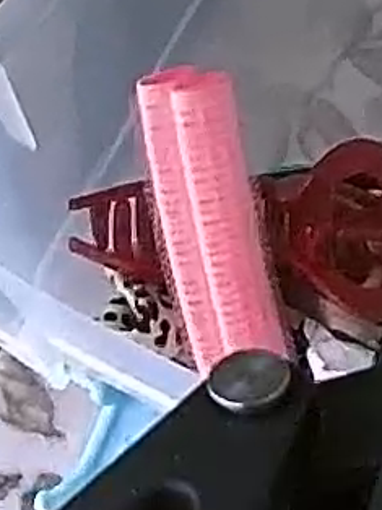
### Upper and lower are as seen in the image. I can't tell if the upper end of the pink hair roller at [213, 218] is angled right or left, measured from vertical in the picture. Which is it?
Left

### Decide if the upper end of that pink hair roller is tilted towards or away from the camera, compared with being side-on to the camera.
Towards

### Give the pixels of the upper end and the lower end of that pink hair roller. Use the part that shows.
[186, 66] and [248, 369]

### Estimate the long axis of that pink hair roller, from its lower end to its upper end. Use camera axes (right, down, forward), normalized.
(-0.18, -0.97, -0.19)

